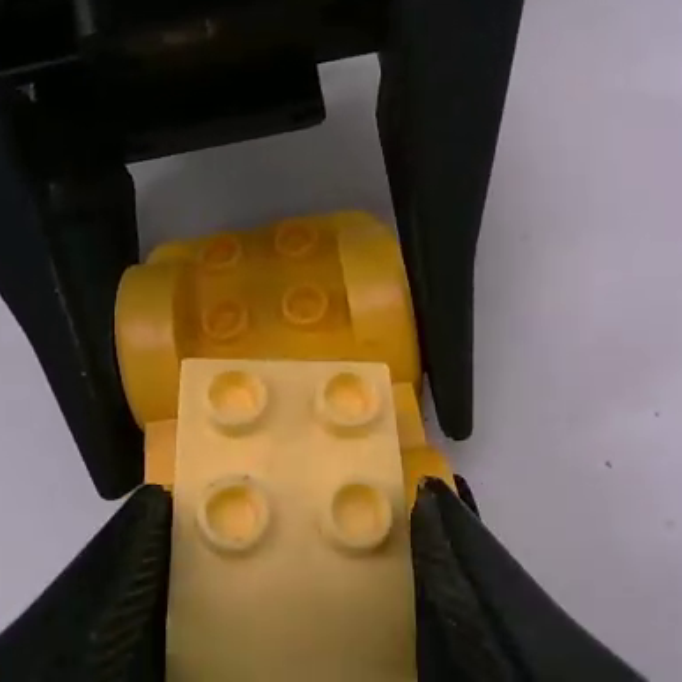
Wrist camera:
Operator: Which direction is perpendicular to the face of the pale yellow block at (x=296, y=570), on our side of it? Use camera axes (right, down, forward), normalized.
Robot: (0.11, -0.42, -0.90)
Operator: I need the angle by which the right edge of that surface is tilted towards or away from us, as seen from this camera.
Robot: away by 3°
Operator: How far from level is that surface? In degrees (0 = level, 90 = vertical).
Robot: 11°
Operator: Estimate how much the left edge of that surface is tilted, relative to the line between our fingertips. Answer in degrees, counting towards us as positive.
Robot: 3
